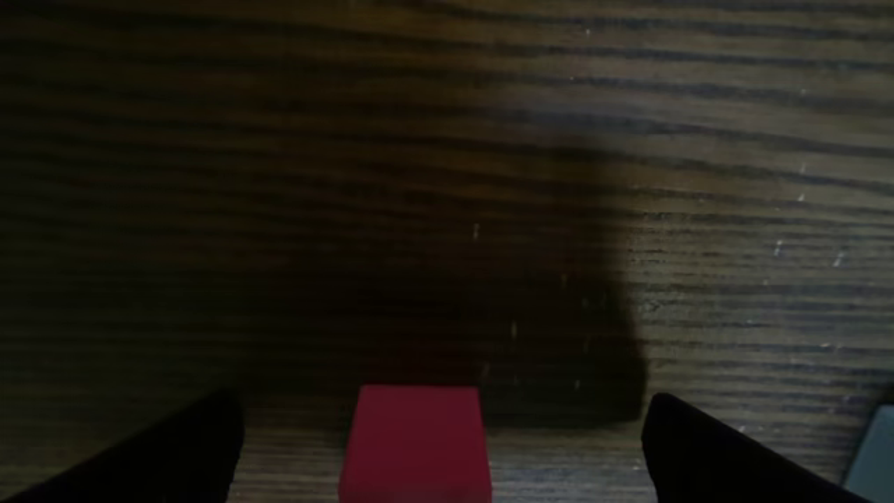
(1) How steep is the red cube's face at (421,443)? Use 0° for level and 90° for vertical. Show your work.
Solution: Normal (right, down, forward): x=0.04, y=-0.90, z=-0.43
Up: x=0.03, y=0.32, z=-0.95
Result: 83°.
